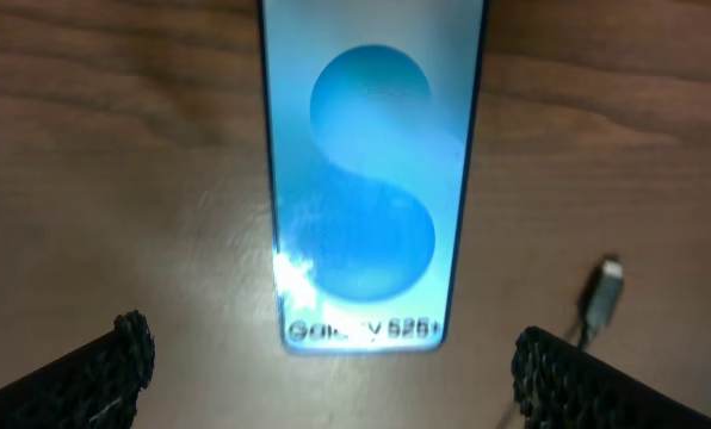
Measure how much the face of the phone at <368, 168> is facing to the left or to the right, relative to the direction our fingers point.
To the right by 2°.

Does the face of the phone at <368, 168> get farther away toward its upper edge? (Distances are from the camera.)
Nope.

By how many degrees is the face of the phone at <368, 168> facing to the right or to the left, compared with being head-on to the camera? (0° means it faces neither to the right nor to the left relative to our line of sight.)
To the right by 7°.

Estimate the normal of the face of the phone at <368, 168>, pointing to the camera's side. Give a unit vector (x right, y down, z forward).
x=0.09, y=0.39, z=-0.92

